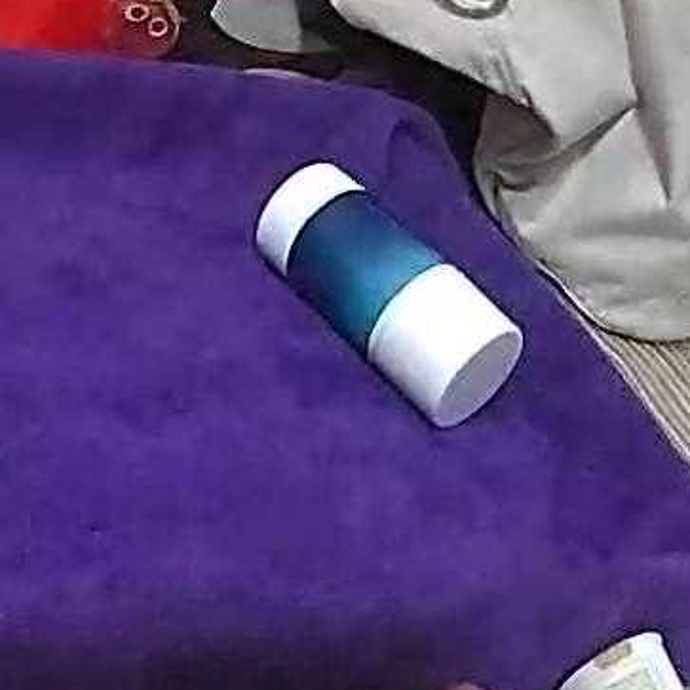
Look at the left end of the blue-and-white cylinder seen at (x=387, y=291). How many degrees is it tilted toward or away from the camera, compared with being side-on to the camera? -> 24° away from the camera
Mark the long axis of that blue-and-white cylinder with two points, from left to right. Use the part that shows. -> (x=275, y=188) and (x=492, y=400)
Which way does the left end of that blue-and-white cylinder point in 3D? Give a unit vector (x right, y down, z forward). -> (-0.65, -0.65, 0.40)
